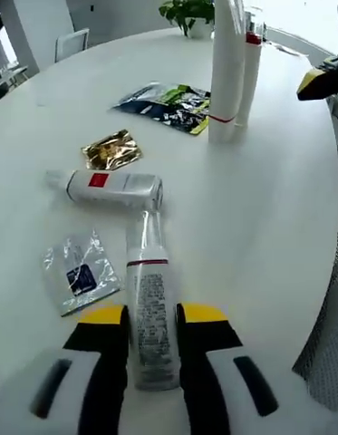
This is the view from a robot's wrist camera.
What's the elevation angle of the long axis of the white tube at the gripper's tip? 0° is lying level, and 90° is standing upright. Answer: 7°.
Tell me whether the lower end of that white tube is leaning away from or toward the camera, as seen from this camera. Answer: Toward the camera.
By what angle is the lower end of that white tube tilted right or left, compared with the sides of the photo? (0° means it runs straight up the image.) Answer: Right by 4°.
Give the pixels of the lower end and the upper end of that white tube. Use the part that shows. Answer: [157, 390] and [143, 211]
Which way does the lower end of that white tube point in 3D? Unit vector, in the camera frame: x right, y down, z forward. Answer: [0.13, 0.81, -0.57]
